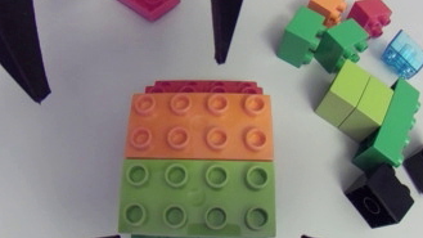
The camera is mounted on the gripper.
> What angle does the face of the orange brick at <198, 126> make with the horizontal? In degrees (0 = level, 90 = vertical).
1 degree.
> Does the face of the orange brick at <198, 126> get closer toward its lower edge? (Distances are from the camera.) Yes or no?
Yes.
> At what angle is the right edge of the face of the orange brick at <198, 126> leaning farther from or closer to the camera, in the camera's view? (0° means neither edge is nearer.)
3 degrees closer to the camera.
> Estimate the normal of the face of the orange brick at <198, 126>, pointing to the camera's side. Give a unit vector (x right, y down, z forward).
[-0.01, -0.44, -0.90]
